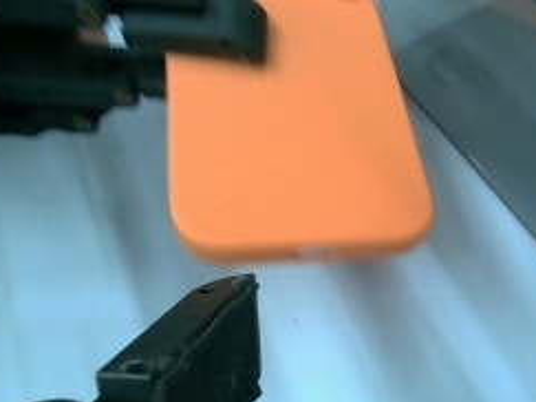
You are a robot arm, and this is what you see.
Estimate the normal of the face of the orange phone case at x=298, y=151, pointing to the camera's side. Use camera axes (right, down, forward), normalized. [-0.12, -0.49, -0.86]
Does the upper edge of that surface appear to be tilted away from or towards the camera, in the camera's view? Away
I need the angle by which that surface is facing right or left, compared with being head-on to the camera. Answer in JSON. {"direction": "left", "degrees": 4}
